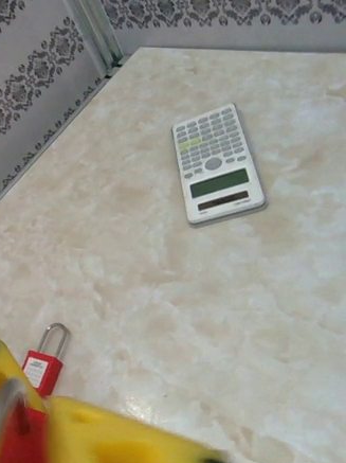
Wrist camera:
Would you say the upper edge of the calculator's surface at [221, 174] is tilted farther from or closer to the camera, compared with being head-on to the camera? farther
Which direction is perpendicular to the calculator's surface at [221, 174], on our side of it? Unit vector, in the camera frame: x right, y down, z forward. [-0.28, -0.56, -0.78]
